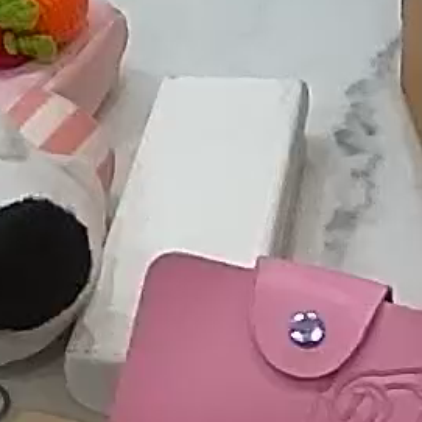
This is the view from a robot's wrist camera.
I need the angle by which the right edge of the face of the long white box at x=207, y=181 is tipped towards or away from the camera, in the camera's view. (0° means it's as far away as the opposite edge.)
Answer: towards the camera by 7 degrees
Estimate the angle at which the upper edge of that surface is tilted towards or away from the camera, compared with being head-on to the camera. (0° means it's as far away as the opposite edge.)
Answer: away from the camera by 49 degrees
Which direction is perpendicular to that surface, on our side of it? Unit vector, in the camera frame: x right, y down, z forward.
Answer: [-0.07, -0.73, -0.68]
